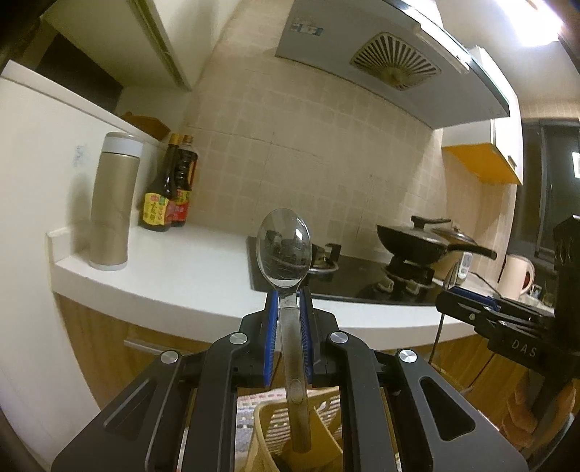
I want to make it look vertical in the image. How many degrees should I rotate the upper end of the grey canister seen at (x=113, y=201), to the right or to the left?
turn it 6° to the left

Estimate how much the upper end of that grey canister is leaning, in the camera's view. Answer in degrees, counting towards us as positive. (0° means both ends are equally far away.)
8

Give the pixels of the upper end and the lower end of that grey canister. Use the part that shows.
(x=126, y=133) and (x=111, y=270)

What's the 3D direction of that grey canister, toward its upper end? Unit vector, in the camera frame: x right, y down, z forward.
(0.22, -0.96, -0.16)

